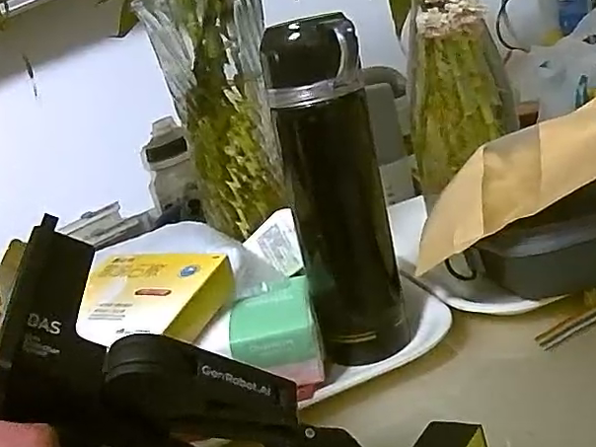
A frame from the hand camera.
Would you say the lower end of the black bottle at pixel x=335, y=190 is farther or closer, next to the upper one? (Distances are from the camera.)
Farther.
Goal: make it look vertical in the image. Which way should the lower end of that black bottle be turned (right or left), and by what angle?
Turn it left by 12°.
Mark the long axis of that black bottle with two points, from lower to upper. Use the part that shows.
x=374, y=362 and x=303, y=18
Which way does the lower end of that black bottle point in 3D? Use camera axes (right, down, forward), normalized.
x=0.24, y=0.93, z=0.28
